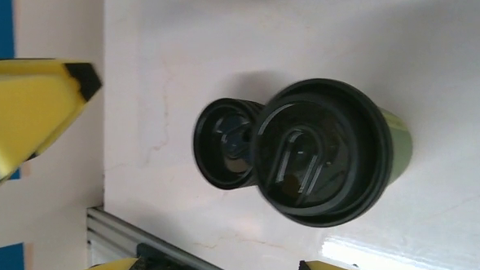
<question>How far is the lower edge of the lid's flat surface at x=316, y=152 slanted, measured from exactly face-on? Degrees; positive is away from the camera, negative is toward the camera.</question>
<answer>2</answer>
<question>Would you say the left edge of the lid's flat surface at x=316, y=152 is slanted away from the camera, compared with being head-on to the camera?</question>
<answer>Yes.</answer>
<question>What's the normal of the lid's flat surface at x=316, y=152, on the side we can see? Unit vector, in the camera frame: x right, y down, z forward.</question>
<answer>x=-0.67, y=-0.01, z=-0.74</answer>
